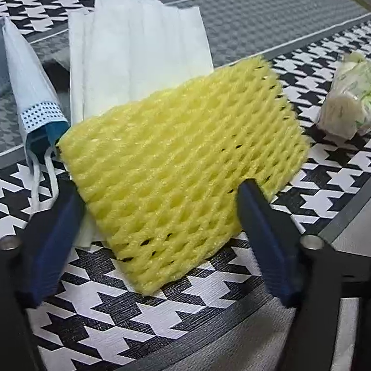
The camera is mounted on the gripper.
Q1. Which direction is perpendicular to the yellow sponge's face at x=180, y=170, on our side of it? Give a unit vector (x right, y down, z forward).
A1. x=0.43, y=-0.02, z=-0.90

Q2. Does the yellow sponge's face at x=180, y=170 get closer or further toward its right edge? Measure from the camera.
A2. Further.

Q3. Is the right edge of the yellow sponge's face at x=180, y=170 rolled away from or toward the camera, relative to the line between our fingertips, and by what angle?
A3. 20 degrees away.

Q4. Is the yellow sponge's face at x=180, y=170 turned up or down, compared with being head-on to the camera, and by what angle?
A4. 4 degrees up.

